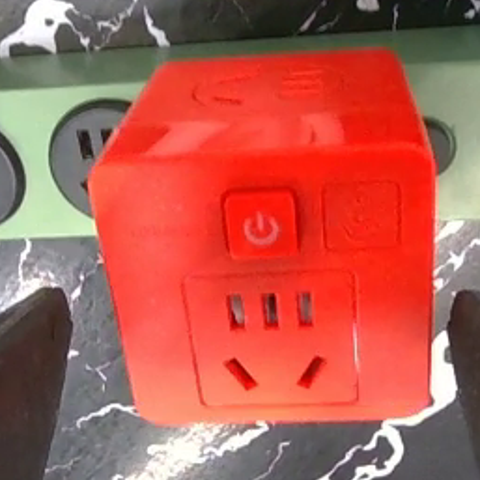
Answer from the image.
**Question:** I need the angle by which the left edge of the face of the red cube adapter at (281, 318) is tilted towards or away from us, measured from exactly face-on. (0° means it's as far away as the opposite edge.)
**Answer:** 4 degrees away

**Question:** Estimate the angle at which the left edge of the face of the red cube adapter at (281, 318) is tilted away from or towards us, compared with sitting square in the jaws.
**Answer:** 4 degrees away

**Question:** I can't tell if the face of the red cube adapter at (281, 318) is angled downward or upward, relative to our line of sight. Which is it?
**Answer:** Down

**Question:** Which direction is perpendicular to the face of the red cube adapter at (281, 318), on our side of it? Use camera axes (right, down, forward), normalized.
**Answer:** [-0.11, 0.50, -0.86]

